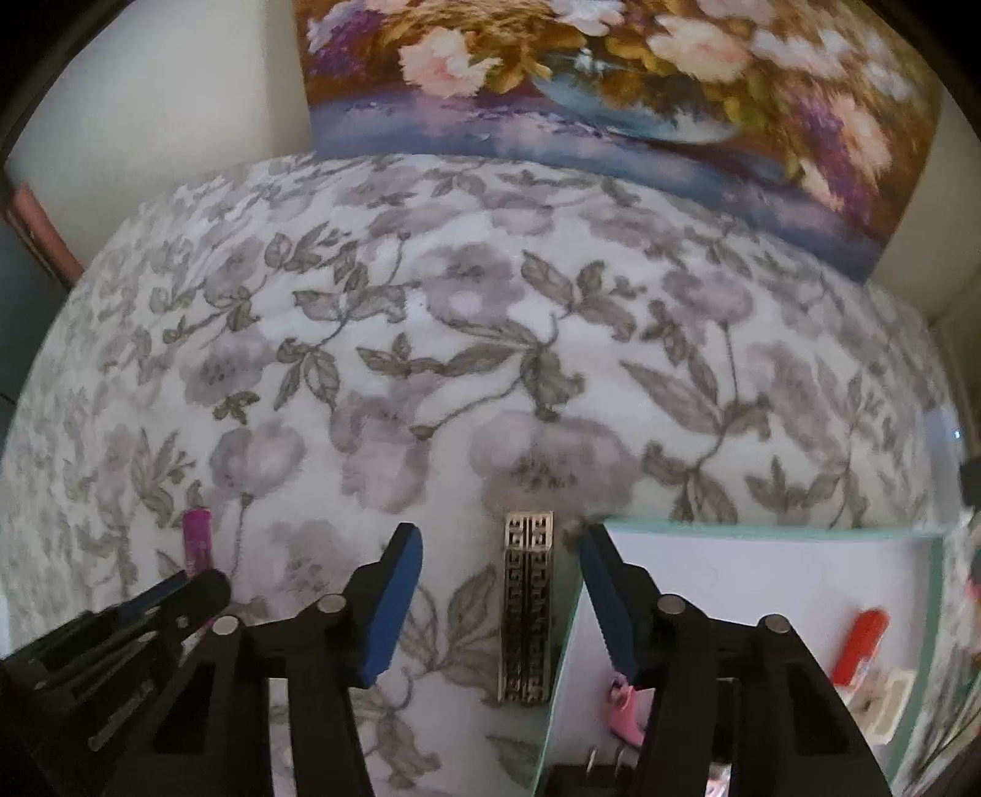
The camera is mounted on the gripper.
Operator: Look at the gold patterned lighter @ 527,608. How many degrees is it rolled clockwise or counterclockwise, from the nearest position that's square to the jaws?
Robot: 1° clockwise.
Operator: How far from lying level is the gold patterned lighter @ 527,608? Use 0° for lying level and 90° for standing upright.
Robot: 1°.
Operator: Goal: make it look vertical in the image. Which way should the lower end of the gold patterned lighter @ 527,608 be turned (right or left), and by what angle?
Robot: Turn it 1° right.
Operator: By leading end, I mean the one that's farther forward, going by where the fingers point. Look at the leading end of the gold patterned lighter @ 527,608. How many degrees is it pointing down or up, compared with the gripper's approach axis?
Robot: 55° up.
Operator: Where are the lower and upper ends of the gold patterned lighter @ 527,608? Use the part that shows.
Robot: 524,703 and 528,512
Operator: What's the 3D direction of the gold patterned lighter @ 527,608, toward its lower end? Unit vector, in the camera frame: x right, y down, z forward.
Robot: (-0.02, 0.90, -0.43)
